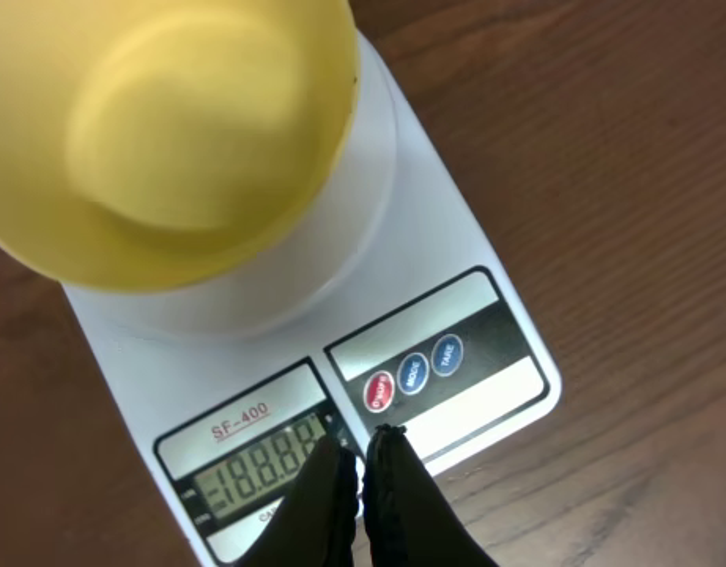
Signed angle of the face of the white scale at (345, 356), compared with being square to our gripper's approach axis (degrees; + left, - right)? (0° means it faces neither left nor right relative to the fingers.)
0

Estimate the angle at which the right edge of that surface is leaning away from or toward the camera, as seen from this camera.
2° toward

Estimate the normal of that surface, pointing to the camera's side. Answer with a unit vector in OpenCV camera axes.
x=0.01, y=-0.03, z=-1.00

